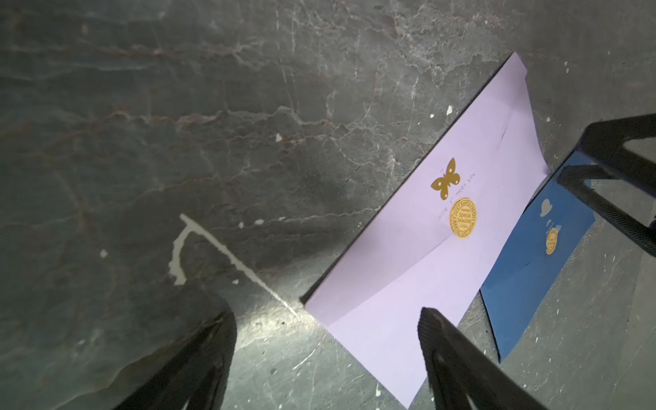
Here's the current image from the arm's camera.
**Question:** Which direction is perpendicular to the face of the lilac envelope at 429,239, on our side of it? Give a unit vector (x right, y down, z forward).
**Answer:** (0.46, 0.15, -0.88)

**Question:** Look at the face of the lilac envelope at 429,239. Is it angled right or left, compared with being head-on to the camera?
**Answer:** right

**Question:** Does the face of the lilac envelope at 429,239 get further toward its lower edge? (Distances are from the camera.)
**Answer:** yes

